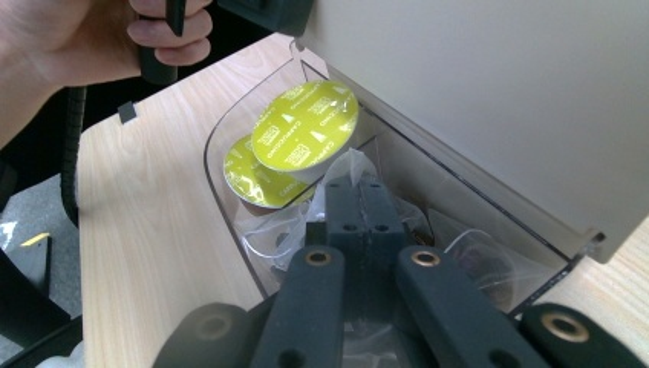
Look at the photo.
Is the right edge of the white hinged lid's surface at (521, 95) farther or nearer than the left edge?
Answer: Nearer
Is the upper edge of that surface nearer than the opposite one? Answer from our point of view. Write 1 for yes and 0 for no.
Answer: 1
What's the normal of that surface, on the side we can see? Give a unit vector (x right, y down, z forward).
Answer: (-0.86, 0.41, -0.31)
